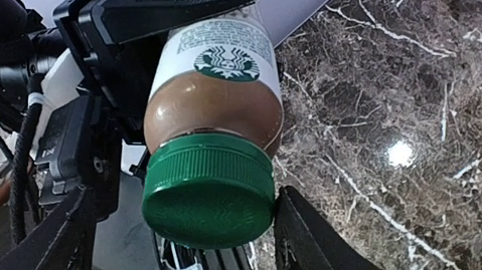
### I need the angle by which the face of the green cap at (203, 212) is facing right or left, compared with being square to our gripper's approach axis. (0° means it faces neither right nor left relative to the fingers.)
6° left

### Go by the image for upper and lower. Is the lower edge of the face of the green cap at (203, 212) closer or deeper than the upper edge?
Deeper

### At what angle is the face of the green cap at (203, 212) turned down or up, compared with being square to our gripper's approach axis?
5° up

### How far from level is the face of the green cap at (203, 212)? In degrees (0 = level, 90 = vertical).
72°

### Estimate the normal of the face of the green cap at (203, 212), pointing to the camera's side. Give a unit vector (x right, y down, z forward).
x=0.04, y=0.62, z=-0.79

